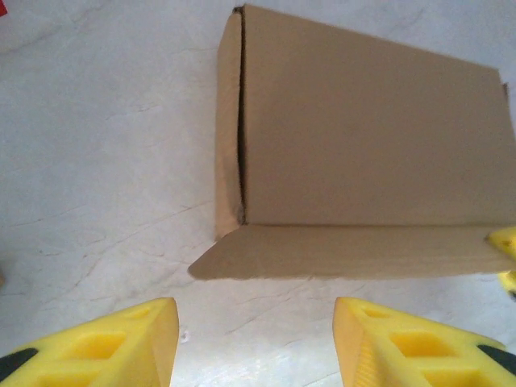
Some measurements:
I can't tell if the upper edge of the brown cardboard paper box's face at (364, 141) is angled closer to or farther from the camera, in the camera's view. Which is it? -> Farther.
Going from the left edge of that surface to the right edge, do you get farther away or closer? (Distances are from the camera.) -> Farther away.
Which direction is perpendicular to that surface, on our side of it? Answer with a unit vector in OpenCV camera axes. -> (0.34, -0.18, -0.92)
